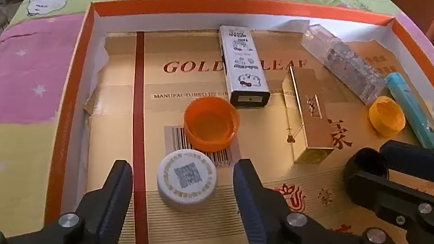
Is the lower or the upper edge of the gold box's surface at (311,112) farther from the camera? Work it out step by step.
Normal (right, down, forward): (0.13, -0.53, -0.84)
Result: The upper edge

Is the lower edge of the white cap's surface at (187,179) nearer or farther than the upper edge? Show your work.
Normal (right, down, forward): (0.15, -0.51, -0.85)
Result: Nearer

